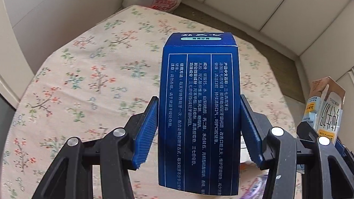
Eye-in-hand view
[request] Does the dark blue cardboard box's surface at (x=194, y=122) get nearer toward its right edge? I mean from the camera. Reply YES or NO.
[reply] YES
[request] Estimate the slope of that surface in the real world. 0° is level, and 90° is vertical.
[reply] 38 degrees
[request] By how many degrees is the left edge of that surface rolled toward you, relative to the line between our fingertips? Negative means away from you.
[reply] -9
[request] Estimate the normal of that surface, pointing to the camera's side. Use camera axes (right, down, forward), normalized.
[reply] (-0.26, -0.11, -0.96)
